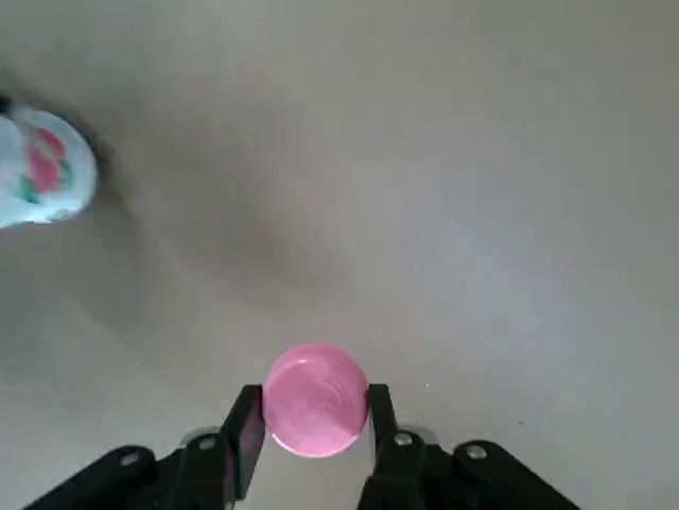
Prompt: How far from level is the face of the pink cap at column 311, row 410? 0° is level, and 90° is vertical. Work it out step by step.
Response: Normal (right, down, forward): [-0.04, -0.01, -1.00]
Up: [0.01, 0.18, -0.98]
Result: 11°

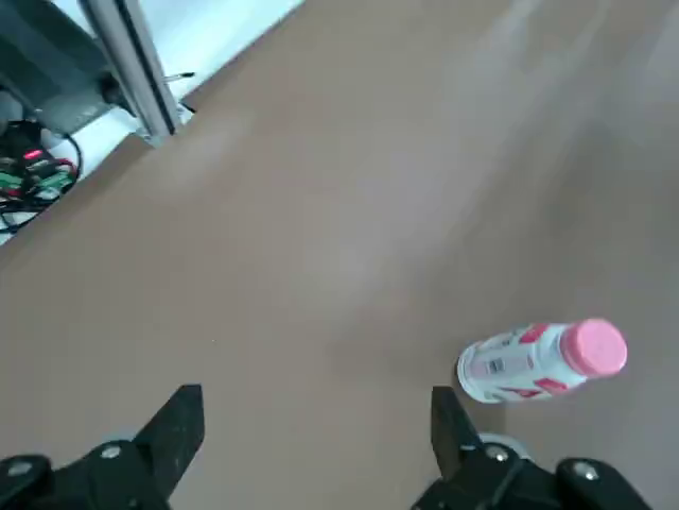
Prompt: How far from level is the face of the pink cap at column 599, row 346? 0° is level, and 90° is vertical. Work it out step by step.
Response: Normal (right, down, forward): [0.10, -0.33, -0.94]
Up: [0.11, -0.36, -0.93]
Result: 2°

